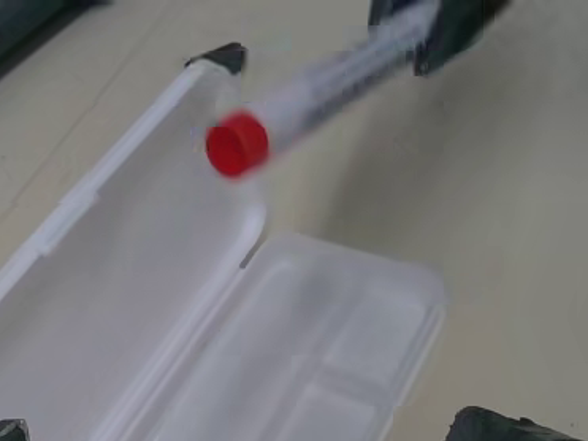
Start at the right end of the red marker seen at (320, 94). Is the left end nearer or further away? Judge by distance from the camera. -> Nearer.
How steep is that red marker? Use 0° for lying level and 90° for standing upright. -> 10 degrees.
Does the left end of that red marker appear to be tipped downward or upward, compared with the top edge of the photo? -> Downward.
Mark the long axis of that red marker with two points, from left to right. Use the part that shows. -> (212, 165) and (443, 12)
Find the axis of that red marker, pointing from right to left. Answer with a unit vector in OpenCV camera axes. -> x=-0.60, y=0.46, z=-0.65
